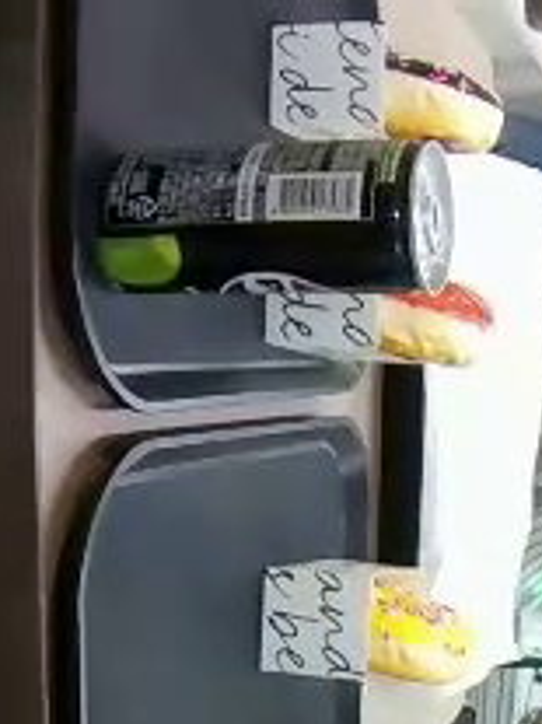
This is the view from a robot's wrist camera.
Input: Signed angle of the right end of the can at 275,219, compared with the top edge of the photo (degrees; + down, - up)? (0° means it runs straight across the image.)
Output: 0
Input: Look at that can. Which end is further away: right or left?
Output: The left end.
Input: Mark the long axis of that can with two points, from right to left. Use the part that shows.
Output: 452,223 and 97,224
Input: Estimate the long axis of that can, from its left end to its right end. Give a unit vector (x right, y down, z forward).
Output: [0.92, 0.04, -0.38]
